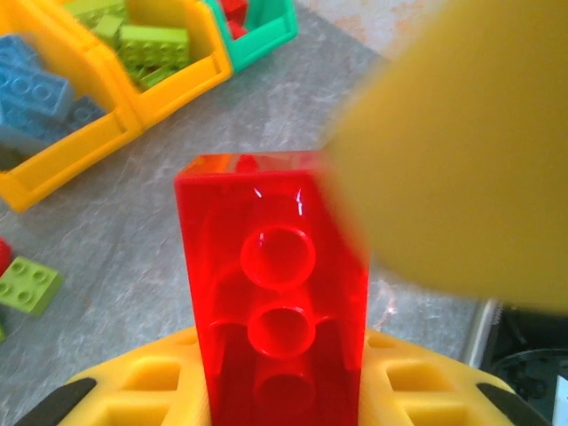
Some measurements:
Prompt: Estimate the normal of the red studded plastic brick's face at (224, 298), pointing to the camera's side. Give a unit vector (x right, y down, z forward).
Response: (0.00, 0.31, -0.95)

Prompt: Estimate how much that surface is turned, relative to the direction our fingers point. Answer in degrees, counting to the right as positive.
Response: 1

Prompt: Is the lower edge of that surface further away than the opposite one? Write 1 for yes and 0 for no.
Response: 1

